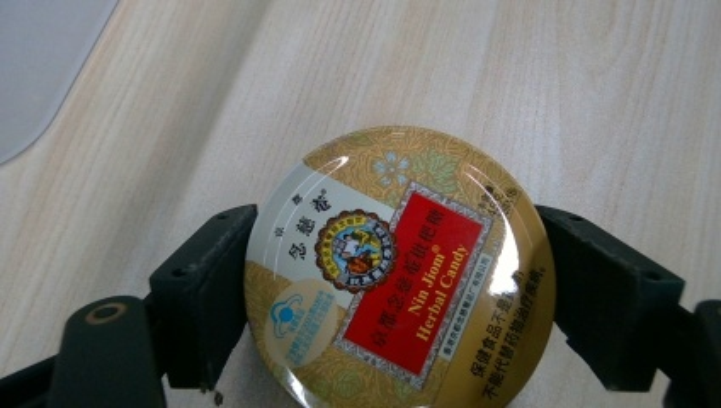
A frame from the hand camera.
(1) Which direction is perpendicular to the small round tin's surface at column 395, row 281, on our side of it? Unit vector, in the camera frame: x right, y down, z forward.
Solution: (-0.02, -0.16, -0.99)
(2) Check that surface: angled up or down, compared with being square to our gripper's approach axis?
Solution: up
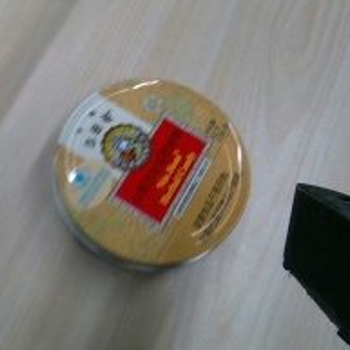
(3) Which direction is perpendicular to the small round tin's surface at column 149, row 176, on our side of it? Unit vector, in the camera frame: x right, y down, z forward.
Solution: (0.25, -0.33, -0.91)
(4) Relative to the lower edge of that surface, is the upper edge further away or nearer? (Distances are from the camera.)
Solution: further away
